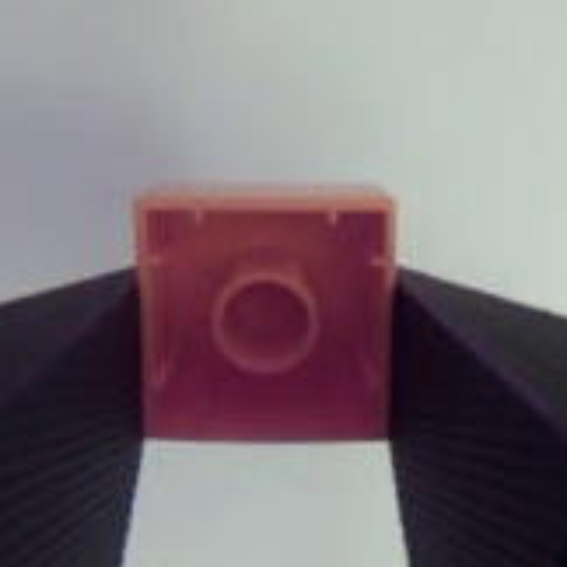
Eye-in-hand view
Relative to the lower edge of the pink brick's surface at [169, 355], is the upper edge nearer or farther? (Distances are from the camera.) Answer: nearer
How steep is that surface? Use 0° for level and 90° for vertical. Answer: 6 degrees
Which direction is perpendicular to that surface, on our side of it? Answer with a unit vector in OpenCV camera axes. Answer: x=-0.03, y=0.22, z=-0.97
